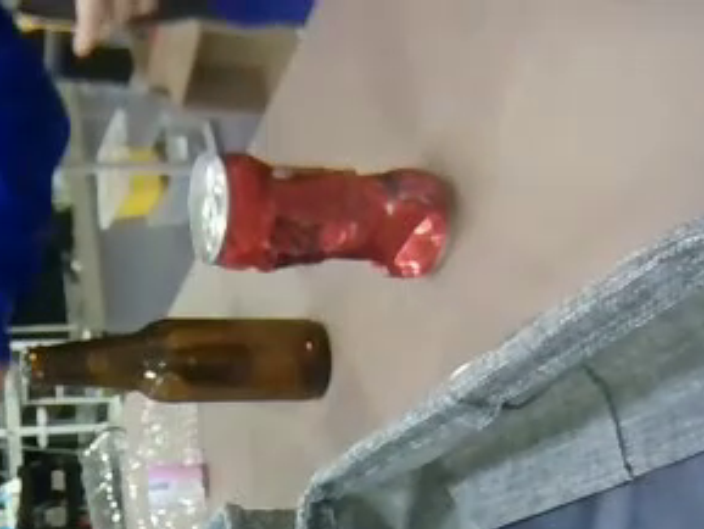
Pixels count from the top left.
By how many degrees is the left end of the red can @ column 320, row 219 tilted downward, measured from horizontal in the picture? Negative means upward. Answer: -2
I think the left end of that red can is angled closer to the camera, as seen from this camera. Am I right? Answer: Yes
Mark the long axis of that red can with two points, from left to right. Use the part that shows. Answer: column 191, row 216 and column 448, row 227
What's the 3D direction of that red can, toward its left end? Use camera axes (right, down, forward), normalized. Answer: [-0.82, 0.00, -0.57]
